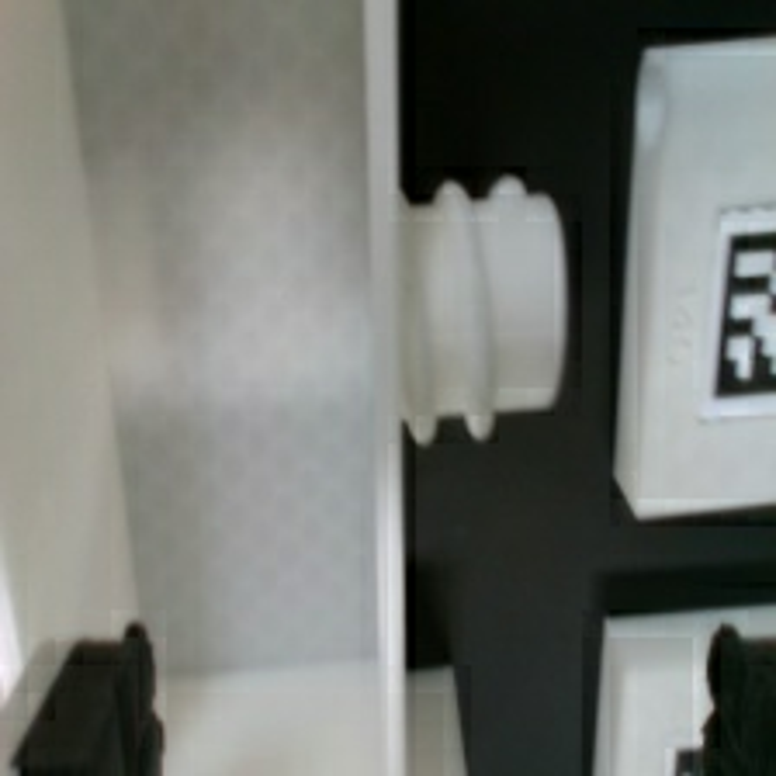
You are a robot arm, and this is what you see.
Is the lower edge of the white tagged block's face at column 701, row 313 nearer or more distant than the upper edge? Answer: more distant
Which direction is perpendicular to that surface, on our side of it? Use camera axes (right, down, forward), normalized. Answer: (0.03, 0.32, -0.95)
